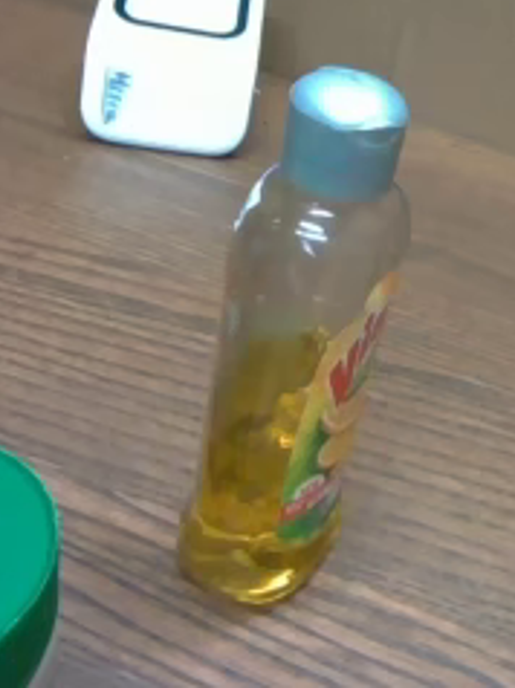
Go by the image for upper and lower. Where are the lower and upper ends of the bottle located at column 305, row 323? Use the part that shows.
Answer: column 243, row 602 and column 361, row 71
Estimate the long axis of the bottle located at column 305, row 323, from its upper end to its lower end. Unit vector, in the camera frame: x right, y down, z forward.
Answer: [-0.16, 0.84, 0.52]
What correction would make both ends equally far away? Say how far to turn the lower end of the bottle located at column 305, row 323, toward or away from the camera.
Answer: Turn it toward the camera by 32 degrees
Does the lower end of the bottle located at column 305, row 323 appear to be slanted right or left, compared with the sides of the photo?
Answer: Left
